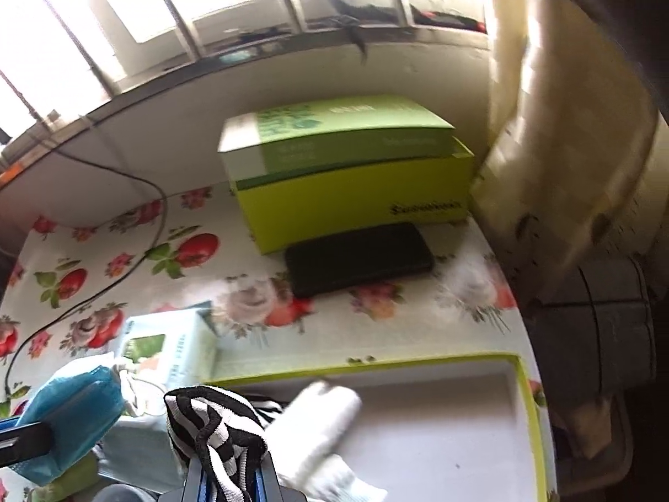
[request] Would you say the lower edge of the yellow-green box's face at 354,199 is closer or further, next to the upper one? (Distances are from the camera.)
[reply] Further.
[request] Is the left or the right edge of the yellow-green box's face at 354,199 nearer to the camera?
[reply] Left.
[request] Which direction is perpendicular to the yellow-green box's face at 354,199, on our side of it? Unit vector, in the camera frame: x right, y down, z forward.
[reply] (0.18, 0.67, -0.72)
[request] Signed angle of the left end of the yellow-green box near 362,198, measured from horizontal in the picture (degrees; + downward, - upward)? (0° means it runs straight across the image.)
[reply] 10
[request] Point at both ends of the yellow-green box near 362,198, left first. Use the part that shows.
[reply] 245,224 and 480,185
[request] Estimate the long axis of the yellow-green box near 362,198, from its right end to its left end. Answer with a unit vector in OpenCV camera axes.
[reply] (-0.98, 0.22, -0.04)
